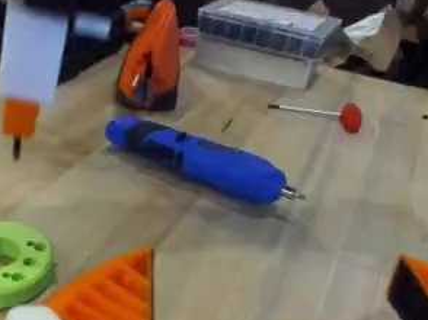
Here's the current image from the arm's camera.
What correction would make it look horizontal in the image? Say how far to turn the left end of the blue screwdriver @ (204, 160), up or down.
Turn it down by 21 degrees
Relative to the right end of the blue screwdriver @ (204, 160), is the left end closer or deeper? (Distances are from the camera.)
Deeper
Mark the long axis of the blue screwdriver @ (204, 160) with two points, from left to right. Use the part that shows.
(108, 124) and (302, 198)
